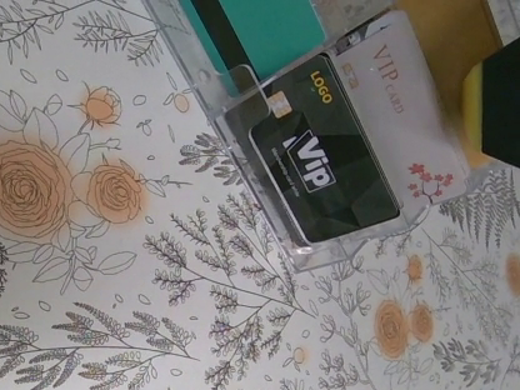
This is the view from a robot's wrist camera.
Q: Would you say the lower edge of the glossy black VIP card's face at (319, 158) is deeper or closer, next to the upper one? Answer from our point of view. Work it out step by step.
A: Normal (right, down, forward): [-0.25, 0.37, -0.90]
Result: deeper
